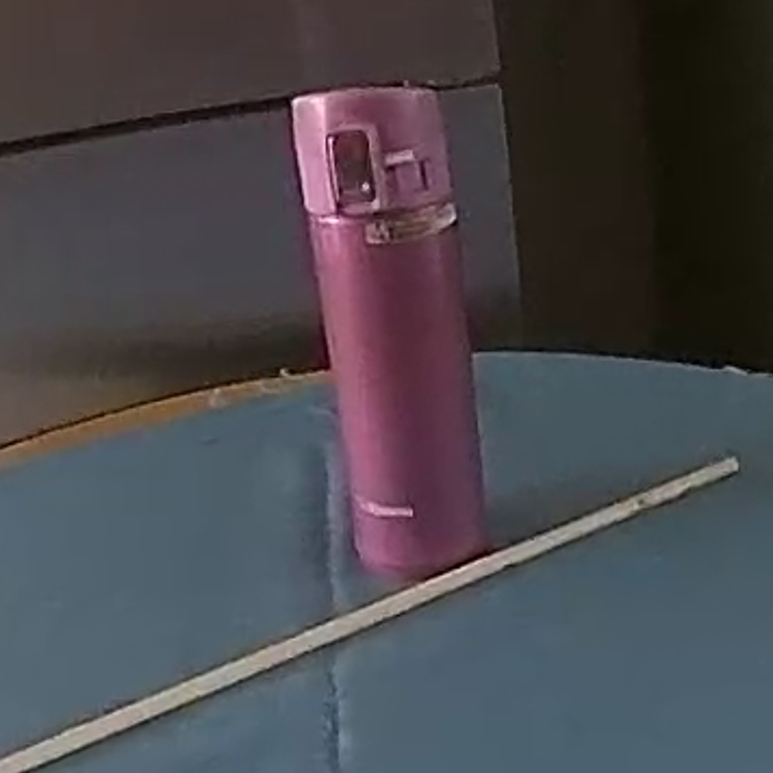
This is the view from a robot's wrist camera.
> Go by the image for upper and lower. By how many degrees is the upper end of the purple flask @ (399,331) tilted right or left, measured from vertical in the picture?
7 degrees left.
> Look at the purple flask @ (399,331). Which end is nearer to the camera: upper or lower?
The upper end.
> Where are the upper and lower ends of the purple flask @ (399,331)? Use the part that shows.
(366,87) and (428,577)
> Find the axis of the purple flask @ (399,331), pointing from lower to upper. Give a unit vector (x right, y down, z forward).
(-0.11, -0.90, -0.41)
